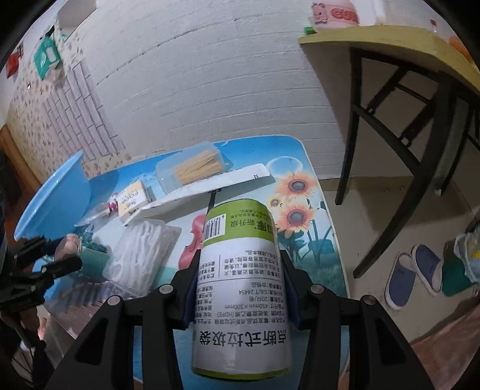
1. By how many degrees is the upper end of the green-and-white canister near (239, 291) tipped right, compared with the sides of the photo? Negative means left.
-3
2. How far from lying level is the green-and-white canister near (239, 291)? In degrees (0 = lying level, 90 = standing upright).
4 deg
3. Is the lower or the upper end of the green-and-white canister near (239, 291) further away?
the upper end
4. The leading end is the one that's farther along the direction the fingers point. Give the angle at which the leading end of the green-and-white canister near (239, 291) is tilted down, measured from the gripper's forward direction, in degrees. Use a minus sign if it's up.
-35
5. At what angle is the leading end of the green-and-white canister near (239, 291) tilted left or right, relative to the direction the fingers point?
3 deg left
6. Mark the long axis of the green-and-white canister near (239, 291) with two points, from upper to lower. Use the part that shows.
(235, 199) and (243, 380)
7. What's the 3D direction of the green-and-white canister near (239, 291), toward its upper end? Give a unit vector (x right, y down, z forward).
(-0.04, -0.72, 0.69)
